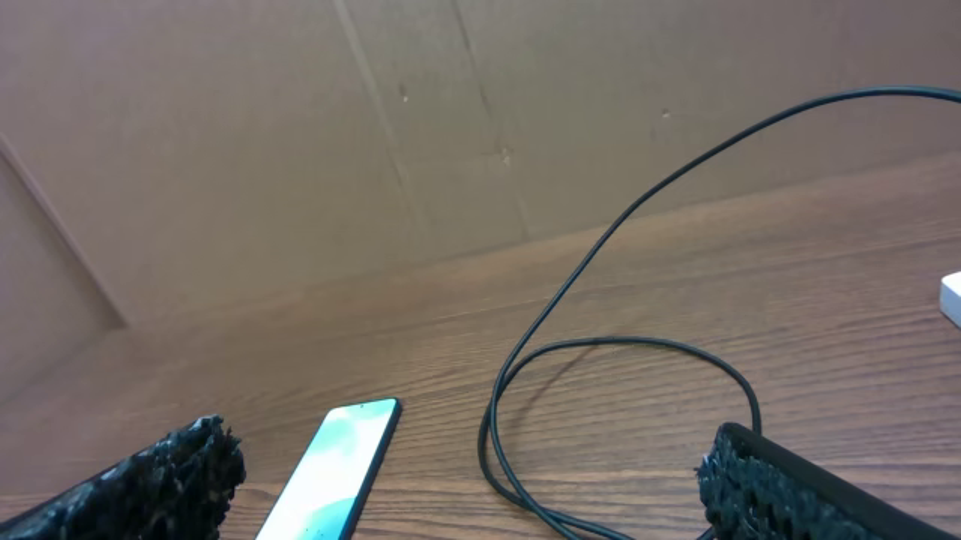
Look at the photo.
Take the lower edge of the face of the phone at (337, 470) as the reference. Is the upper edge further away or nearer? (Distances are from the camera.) further away
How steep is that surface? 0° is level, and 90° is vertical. 1°
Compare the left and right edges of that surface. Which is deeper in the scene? left
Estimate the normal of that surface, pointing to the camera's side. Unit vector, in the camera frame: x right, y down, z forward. x=-0.35, y=-0.84, z=-0.41
